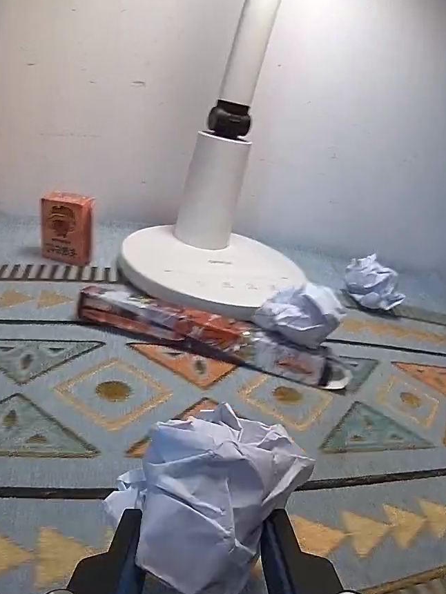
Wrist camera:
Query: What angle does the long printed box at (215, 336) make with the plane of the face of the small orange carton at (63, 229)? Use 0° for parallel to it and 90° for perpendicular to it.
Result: 4°
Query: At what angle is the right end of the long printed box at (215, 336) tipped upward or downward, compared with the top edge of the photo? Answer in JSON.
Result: {"direction": "down", "degrees": 17}
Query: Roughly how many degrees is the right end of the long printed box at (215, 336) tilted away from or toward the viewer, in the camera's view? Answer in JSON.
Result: {"direction": "toward", "degrees": 1}
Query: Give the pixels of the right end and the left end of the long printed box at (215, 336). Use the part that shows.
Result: (350, 381) and (78, 297)
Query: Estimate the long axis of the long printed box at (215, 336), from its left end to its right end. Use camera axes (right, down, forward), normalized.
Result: x=0.95, y=0.30, z=-0.02
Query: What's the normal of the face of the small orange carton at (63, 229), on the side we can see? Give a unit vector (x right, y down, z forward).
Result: x=-0.24, y=0.47, z=-0.85
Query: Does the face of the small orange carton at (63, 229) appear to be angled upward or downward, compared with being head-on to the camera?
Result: down
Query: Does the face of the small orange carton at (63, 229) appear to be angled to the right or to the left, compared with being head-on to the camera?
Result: left
